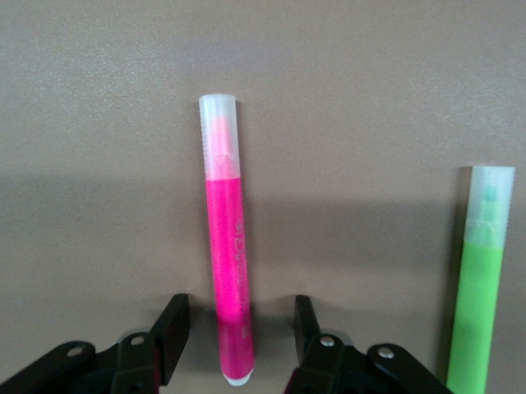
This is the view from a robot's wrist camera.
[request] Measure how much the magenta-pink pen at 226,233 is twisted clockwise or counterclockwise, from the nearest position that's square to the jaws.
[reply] CCW by 3°.
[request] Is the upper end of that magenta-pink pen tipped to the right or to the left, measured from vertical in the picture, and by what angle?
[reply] Left by 4°.
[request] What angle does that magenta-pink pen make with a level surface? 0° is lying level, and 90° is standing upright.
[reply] 2°.
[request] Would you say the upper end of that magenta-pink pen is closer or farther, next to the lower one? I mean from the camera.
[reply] Closer.
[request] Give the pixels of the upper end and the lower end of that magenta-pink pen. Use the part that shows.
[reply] 216,94 and 238,385
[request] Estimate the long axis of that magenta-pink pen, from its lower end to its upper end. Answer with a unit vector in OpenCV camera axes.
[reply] (-0.06, -0.99, -0.09)
